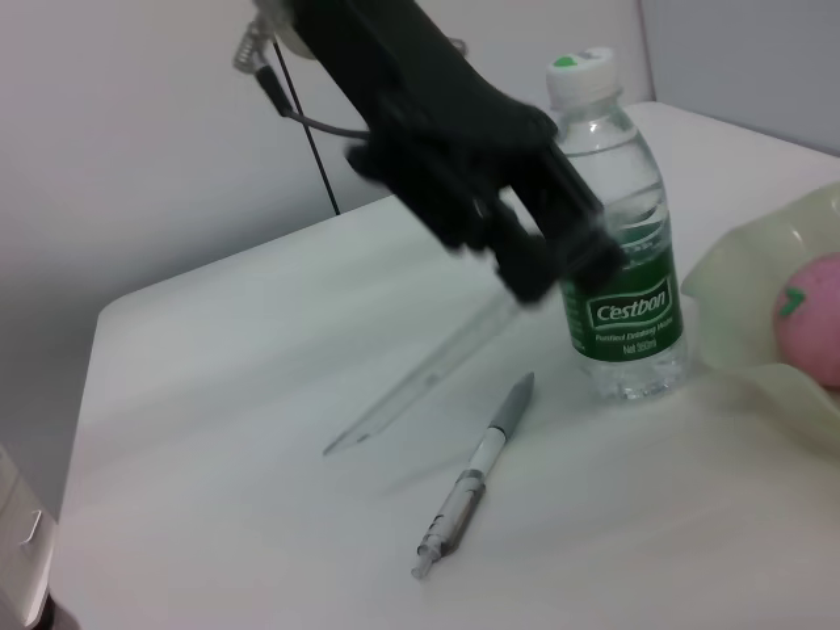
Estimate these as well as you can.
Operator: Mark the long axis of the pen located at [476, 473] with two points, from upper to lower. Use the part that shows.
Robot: [531, 373] and [418, 579]
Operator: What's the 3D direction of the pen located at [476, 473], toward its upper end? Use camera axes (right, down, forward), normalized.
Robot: x=0.43, y=-0.55, z=0.72
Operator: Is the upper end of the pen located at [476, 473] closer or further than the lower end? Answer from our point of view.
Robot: Further
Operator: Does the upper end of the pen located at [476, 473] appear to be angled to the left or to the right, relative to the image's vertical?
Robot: To the right
